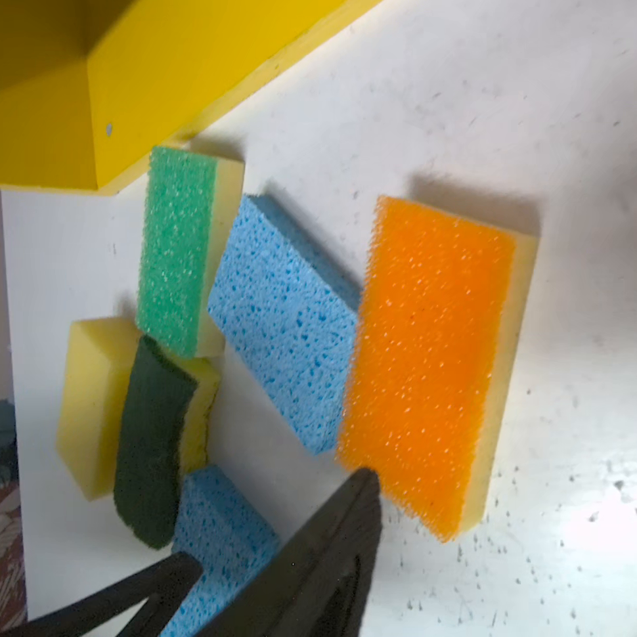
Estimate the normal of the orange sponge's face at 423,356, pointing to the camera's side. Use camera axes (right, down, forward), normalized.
(-0.82, 0.11, -0.56)
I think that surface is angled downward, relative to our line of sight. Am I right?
yes
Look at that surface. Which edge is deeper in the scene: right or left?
left
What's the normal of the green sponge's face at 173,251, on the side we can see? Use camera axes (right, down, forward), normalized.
(-0.79, 0.13, -0.59)
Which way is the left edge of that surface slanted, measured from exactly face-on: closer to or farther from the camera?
farther
